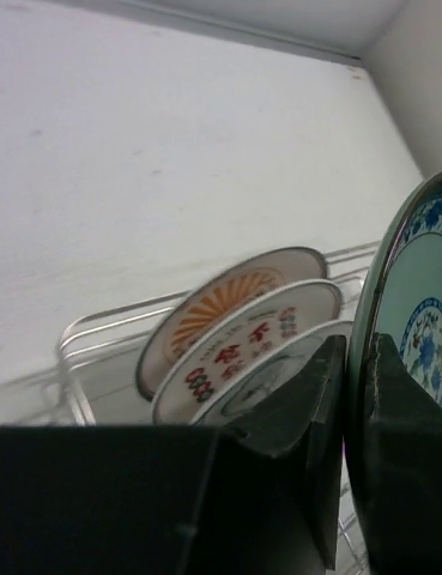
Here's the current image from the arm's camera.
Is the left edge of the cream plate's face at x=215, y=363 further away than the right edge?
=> No
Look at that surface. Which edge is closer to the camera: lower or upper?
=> Upper
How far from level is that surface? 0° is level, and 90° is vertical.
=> 59 degrees
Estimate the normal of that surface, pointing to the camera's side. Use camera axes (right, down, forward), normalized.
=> x=0.63, y=0.55, z=-0.56
